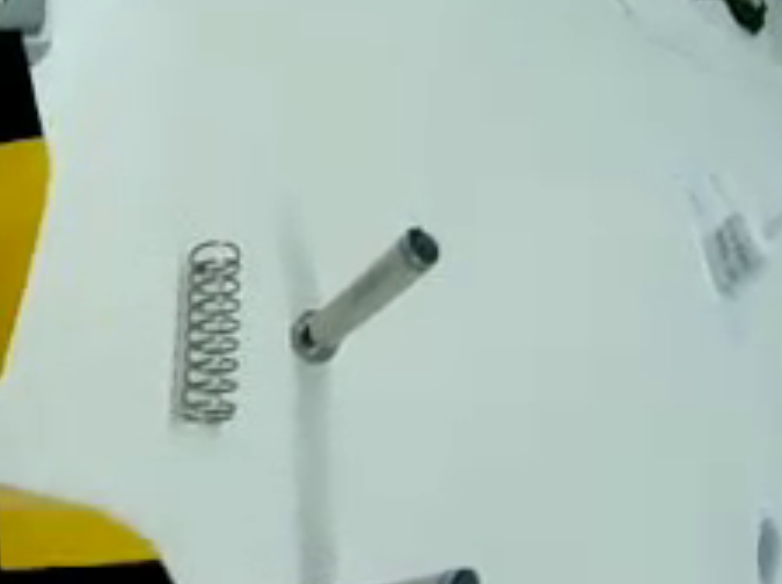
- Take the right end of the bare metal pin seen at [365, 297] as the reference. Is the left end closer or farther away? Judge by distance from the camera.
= Farther away.
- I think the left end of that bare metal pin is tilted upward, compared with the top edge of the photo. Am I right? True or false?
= False.
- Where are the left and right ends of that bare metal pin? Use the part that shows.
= [296, 352] and [432, 238]
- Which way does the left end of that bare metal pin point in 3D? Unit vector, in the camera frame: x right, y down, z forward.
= [-0.56, 0.43, 0.71]
